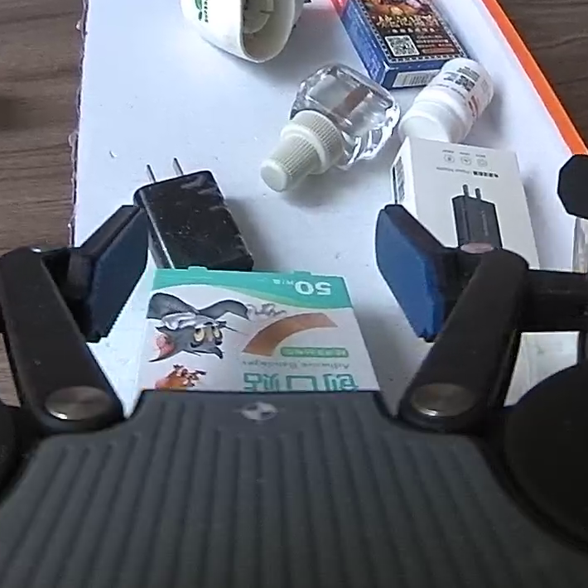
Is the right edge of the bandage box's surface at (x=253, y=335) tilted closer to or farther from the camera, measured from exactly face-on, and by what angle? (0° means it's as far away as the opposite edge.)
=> 7 degrees farther from the camera
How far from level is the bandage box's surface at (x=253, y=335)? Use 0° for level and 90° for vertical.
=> 31 degrees
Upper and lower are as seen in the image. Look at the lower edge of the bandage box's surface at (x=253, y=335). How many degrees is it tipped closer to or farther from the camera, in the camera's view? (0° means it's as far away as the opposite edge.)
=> 53 degrees closer to the camera
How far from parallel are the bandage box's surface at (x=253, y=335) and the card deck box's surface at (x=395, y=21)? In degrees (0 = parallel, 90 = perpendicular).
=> 32 degrees
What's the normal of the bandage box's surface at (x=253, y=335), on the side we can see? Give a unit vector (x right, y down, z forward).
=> x=0.10, y=-0.83, z=-0.55
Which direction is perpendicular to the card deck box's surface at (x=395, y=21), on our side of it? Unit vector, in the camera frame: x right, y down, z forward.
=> x=0.19, y=-0.42, z=-0.89
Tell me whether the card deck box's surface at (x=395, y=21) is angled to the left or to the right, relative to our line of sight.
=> to the right
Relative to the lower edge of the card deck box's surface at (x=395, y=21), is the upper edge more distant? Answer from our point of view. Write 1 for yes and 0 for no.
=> 1
